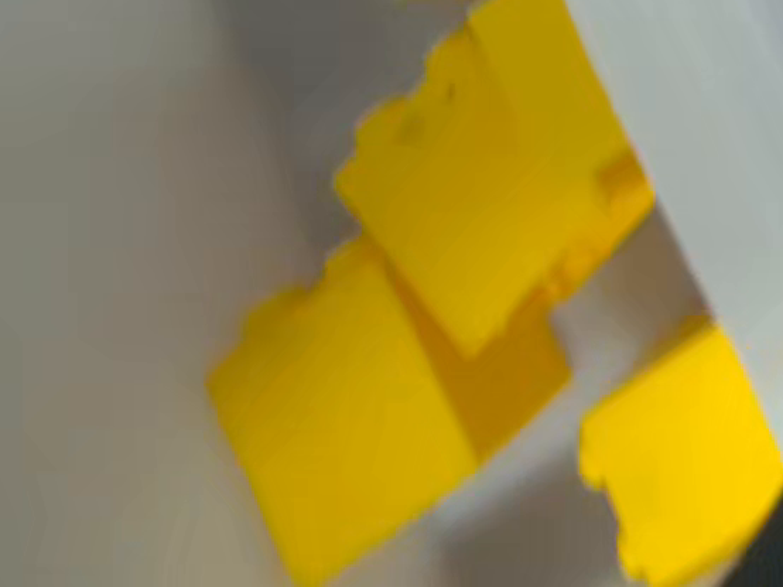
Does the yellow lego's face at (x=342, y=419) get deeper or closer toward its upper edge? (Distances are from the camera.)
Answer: closer
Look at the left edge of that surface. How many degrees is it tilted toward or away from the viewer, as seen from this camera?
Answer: 35° away from the viewer
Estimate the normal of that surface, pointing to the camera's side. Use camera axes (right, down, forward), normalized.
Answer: (-0.54, 0.24, -0.81)
